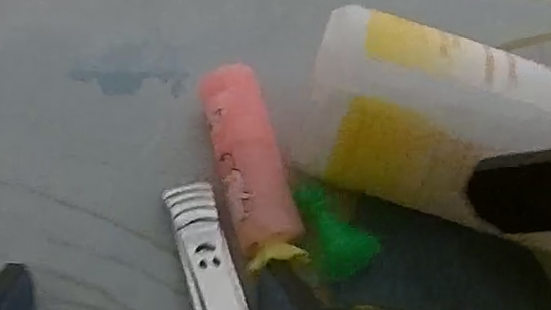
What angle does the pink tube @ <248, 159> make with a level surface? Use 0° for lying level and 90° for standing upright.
4 degrees
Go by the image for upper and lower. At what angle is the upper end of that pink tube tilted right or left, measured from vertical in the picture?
left by 15 degrees
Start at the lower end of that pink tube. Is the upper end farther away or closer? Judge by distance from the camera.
farther away
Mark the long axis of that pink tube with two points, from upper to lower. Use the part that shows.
<222, 66> and <272, 253>
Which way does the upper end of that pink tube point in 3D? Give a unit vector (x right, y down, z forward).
[-0.24, -0.78, 0.58]
